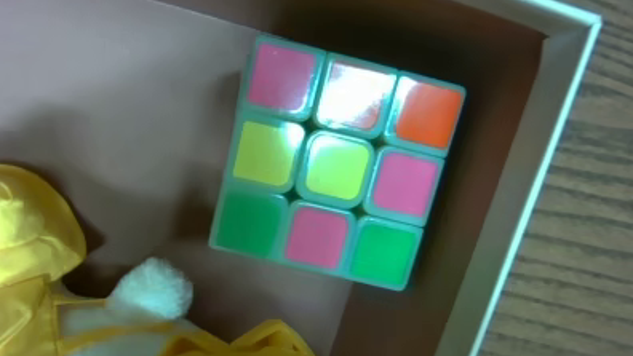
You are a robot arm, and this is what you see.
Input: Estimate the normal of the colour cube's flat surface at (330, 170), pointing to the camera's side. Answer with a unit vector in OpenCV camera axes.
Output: x=0.15, y=0.06, z=-0.99
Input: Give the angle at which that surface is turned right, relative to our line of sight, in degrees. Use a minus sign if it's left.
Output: 10
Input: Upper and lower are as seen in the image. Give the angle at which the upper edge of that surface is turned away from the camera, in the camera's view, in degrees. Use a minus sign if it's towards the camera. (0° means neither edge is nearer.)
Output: -3
